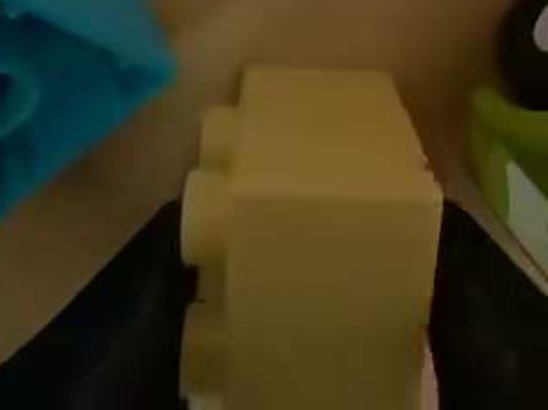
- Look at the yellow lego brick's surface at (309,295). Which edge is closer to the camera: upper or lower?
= The upper edge.
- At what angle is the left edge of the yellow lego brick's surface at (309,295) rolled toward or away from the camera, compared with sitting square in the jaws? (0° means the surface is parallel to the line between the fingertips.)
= Toward the camera by 2 deg.
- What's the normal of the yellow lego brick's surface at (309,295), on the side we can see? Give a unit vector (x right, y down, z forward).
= (-0.01, 0.51, -0.86)
